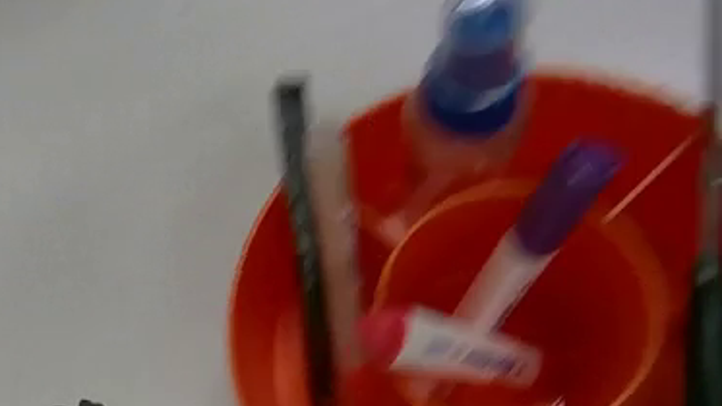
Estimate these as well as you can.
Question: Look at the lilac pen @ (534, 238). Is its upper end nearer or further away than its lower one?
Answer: nearer

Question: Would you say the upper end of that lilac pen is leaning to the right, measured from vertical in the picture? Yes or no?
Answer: yes

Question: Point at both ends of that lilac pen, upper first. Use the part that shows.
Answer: (602, 143) and (471, 326)

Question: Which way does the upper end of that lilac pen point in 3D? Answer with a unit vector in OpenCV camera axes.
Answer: [0.28, -0.70, -0.66]

